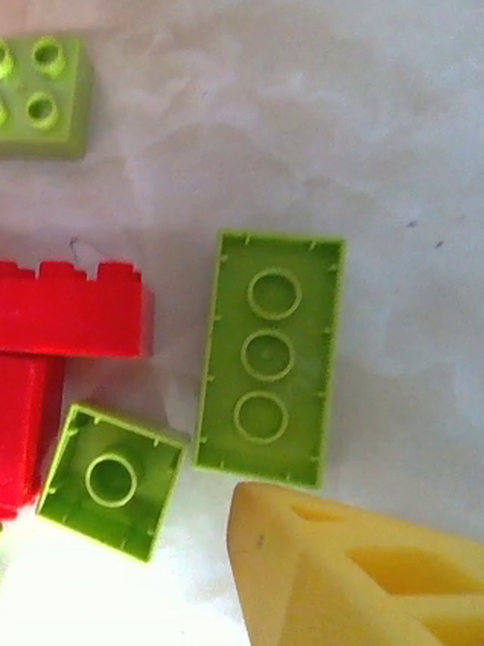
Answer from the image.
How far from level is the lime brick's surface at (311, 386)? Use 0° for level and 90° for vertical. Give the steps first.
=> Normal (right, down, forward): (0.02, -0.03, -1.00)
Up: (0.03, -0.04, -1.00)
Result: 1 degree.
